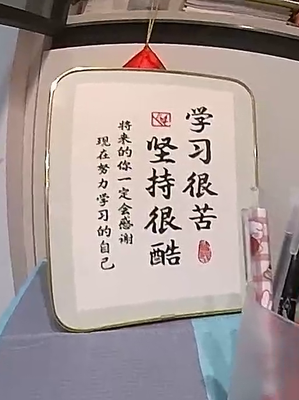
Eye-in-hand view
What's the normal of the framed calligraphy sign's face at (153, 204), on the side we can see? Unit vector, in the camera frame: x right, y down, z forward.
[0.25, -0.22, -0.94]
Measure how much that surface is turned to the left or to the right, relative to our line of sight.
right by 15°
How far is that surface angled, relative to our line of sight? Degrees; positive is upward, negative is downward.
13
